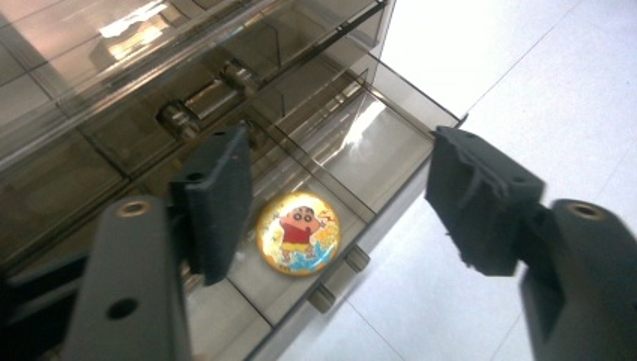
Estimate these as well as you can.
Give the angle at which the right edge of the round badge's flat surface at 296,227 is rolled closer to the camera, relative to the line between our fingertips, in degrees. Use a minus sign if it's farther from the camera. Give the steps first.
Normal (right, down, forward): x=0.03, y=-0.46, z=-0.88
Line between the fingertips: x=1.00, y=0.00, z=0.00
Result: -2
